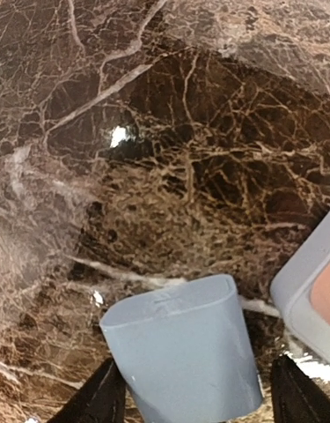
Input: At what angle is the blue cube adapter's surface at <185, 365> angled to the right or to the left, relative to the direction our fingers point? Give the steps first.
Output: Normal (right, down, forward): x=-0.14, y=0.02, z=-0.99
Fingers: x=0.09, y=-0.40, z=0.91
Result: 2 degrees left
